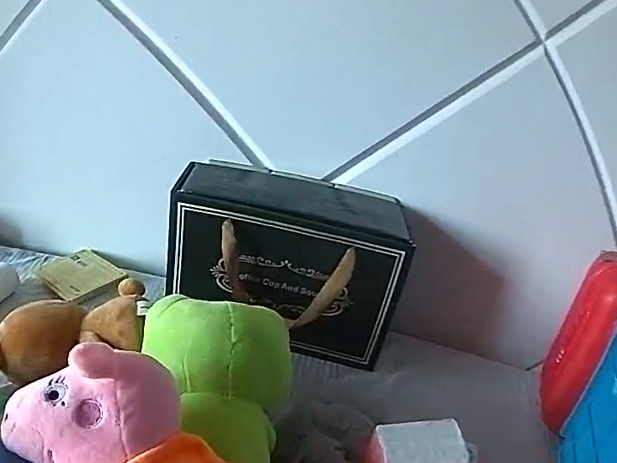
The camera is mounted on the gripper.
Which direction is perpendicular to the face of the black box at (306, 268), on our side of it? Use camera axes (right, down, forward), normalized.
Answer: (-0.04, 0.42, -0.91)
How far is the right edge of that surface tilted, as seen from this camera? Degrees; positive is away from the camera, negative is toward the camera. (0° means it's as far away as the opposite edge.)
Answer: -3
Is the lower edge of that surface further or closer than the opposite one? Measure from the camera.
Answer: Further
